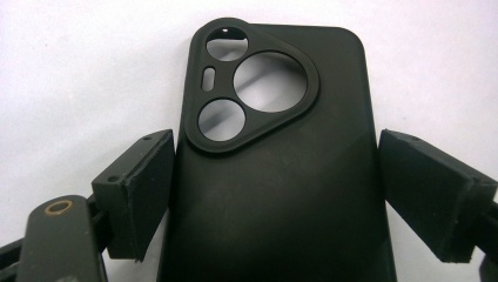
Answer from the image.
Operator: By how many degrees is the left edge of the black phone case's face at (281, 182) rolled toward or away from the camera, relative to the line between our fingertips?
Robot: 1 degree toward the camera
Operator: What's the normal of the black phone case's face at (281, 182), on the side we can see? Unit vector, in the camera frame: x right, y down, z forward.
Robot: (0.01, -0.29, -0.96)
